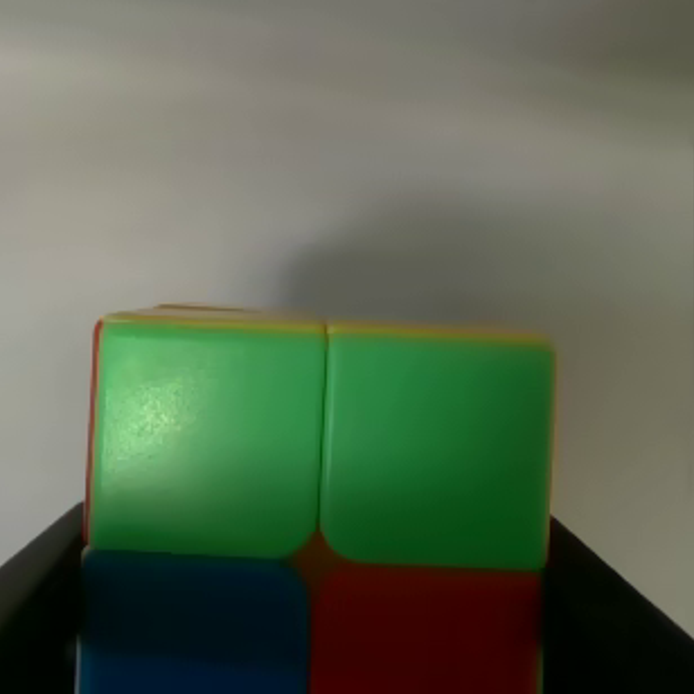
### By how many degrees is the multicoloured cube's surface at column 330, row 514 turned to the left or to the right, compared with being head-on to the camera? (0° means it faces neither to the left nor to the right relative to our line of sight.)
1 degree right.

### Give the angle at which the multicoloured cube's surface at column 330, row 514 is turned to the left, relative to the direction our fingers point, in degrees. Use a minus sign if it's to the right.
0

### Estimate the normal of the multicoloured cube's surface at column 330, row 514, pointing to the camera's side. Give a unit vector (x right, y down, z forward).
(0.03, 0.01, -1.00)

